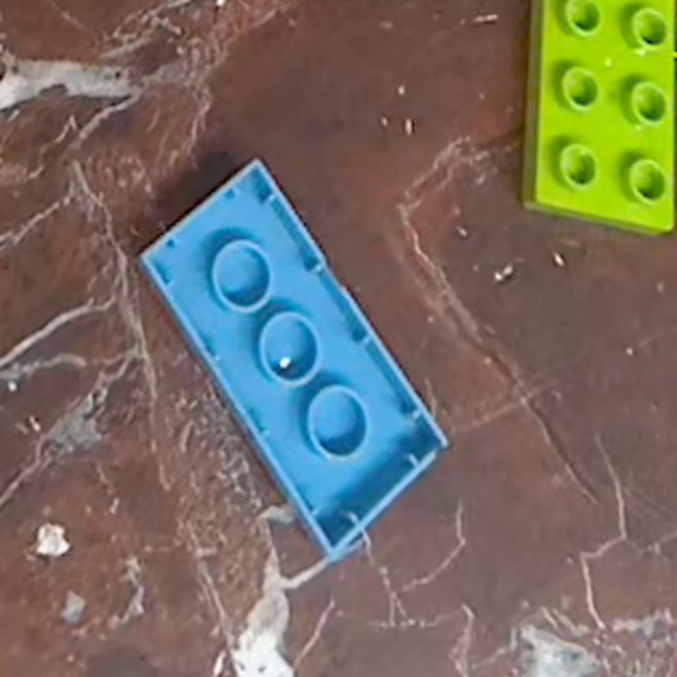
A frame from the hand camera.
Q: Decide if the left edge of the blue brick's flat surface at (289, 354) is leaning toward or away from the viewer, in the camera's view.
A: Toward
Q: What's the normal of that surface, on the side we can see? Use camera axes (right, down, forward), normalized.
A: x=0.25, y=-0.04, z=-0.97
